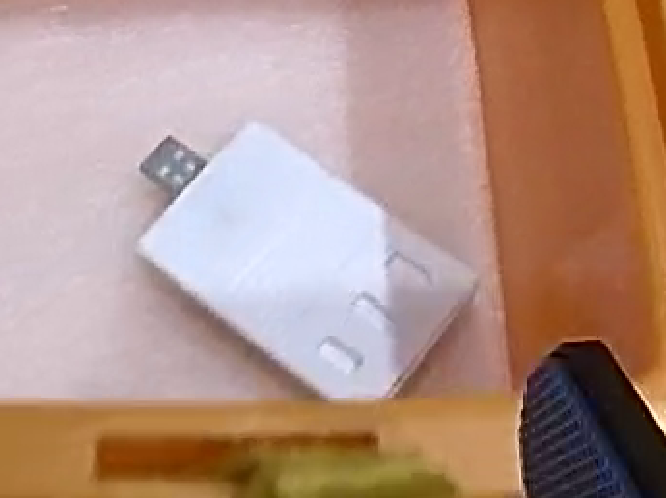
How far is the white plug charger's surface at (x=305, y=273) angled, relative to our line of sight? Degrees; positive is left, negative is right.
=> -1
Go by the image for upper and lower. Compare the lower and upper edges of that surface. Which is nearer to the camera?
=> Lower.
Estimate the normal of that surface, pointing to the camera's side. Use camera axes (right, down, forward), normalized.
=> [0.04, -0.33, -0.94]
